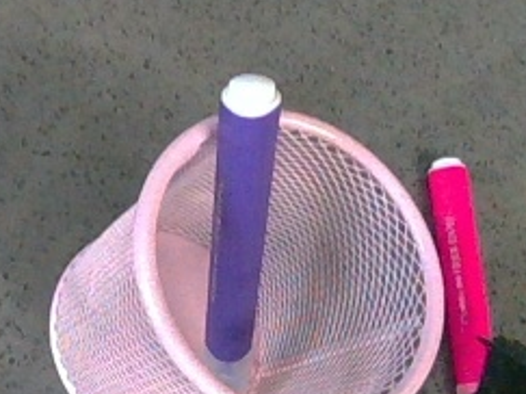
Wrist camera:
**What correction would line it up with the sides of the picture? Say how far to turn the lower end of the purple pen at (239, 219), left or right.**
Turn it right by 7°

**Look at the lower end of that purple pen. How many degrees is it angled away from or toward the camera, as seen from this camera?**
Away from the camera by 37°

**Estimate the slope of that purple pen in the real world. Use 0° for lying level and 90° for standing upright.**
55°

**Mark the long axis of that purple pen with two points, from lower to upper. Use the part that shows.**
(221, 364) and (257, 75)

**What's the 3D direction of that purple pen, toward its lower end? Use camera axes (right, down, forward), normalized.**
[-0.11, 0.82, 0.57]

